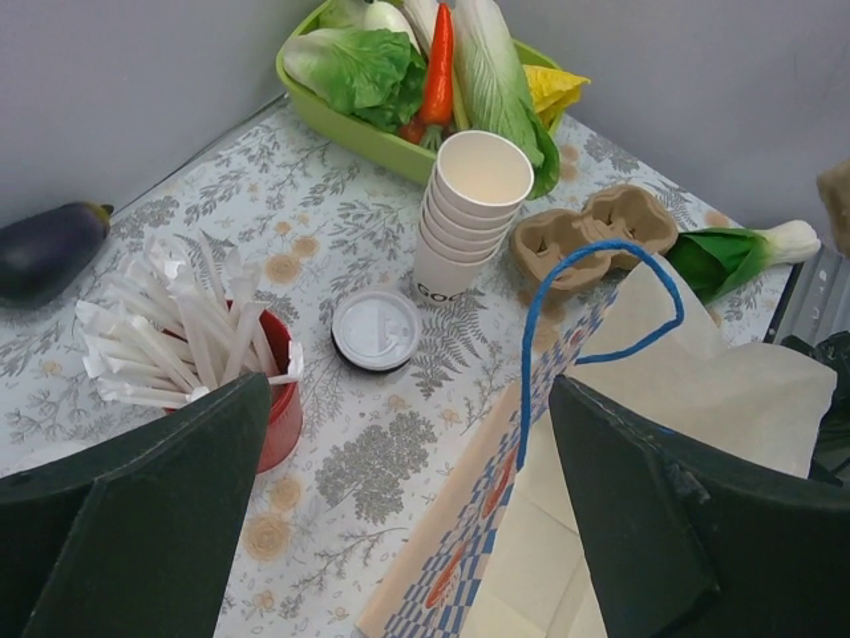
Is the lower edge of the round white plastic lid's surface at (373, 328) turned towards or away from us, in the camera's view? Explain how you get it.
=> Normal (right, down, forward): [0.22, -0.45, -0.86]
Result: towards us
